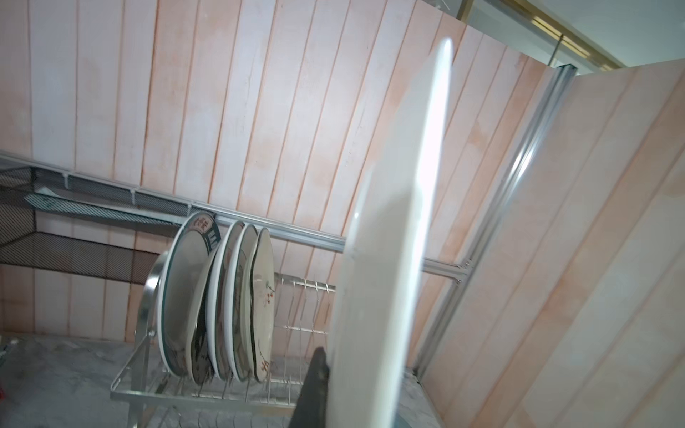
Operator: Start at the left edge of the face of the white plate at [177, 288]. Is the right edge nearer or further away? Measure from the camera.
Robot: Further away.
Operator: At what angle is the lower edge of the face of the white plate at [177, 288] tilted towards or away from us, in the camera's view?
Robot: 5° towards.
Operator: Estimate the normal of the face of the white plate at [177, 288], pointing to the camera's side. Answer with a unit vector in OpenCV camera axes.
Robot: [0.97, -0.04, 0.23]
